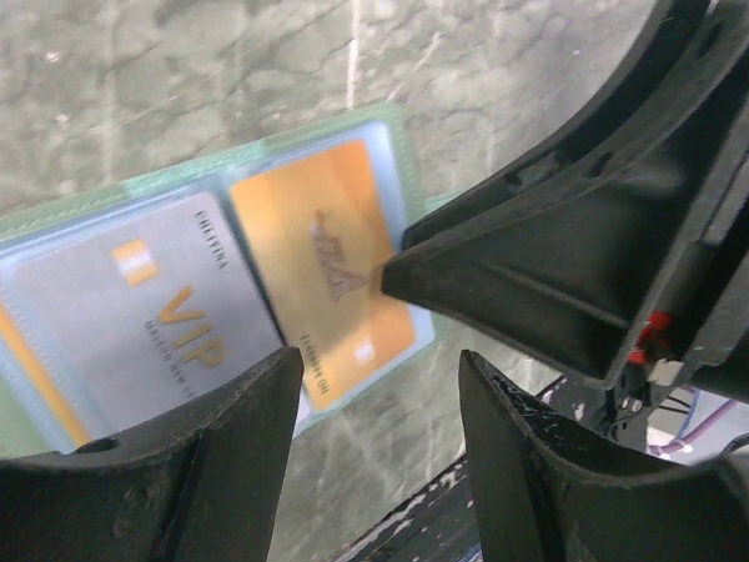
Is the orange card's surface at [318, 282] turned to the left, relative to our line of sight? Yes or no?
No
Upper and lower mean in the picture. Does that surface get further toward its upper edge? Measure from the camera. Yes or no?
No
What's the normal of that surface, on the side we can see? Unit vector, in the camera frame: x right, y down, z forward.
(0.61, 0.12, -0.79)
